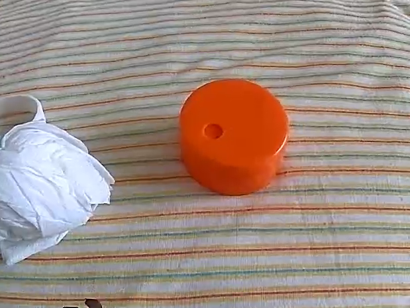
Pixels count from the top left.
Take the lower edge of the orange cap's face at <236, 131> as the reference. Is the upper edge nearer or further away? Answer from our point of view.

further away

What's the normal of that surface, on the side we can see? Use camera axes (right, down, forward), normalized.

(0.01, -0.52, -0.85)

